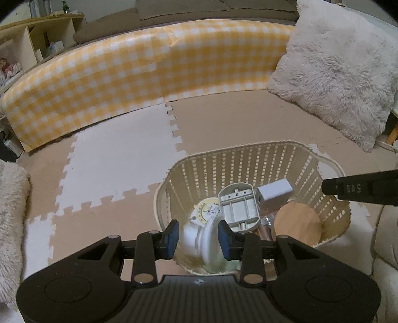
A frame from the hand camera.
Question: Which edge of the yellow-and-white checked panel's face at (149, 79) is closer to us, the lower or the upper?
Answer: Upper

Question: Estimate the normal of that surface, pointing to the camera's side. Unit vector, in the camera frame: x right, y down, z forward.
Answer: x=0.26, y=0.78, z=-0.57

